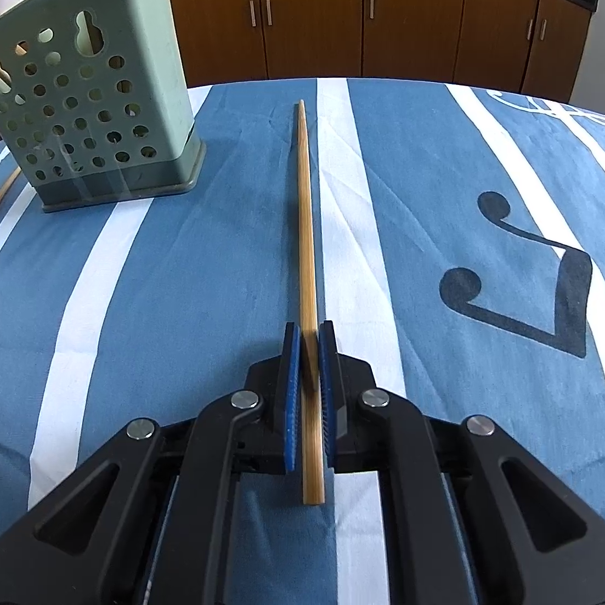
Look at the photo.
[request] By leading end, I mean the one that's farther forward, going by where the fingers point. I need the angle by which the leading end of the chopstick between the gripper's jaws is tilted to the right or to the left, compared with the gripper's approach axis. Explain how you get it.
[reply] Ends: upper column 301, row 100; lower column 314, row 504
Axis, lower to upper (right, down, forward): x=-0.02, y=-0.85, z=0.52
Fingers: x=0.02, y=-0.41, z=0.91
Result: 2° to the left
